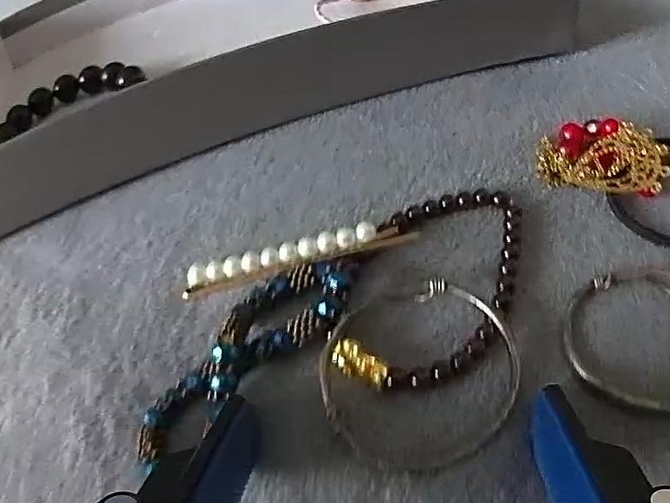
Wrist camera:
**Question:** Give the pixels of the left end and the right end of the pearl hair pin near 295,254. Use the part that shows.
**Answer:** 179,285 and 412,224

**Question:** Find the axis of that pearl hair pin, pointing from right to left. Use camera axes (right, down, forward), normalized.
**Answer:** x=-0.97, y=0.25, z=0.04

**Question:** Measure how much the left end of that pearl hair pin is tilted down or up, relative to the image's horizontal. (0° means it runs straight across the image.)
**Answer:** 15° down

